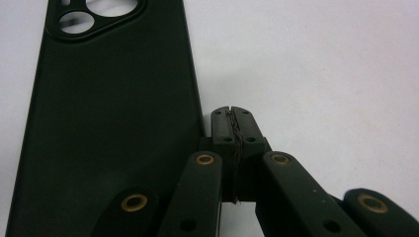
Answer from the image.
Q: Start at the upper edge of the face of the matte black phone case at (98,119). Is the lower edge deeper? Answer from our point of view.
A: No
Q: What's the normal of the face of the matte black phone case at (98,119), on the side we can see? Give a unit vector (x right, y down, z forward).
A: [0.09, -0.40, -0.91]
